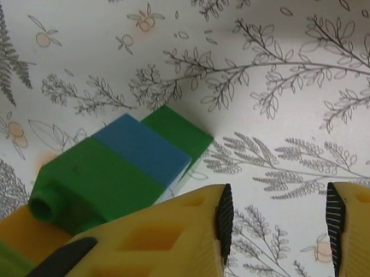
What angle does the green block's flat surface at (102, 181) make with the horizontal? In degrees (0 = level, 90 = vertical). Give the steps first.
Normal (right, down, forward): [0.18, -0.61, -0.77]
Up: [-0.45, 0.46, -0.76]
Result: 77°.

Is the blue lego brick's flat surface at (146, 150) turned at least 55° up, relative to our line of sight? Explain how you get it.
Normal (right, down, forward): [0.23, -0.62, -0.75]
Result: No.

